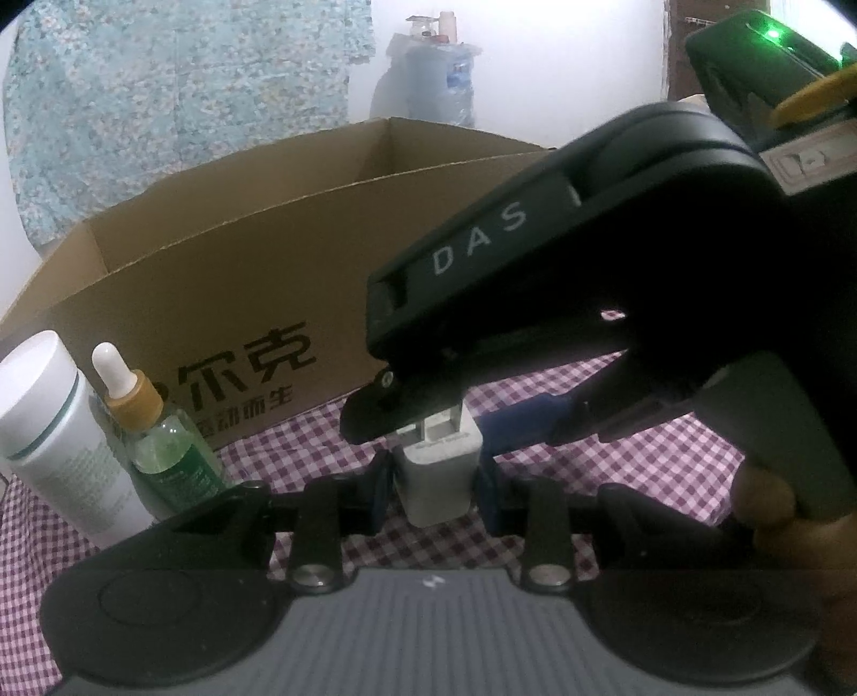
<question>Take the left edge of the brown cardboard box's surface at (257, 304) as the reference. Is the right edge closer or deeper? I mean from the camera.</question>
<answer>deeper</answer>
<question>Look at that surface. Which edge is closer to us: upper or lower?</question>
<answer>upper</answer>
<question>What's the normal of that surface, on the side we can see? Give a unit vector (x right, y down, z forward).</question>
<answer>[0.51, 0.53, -0.68]</answer>
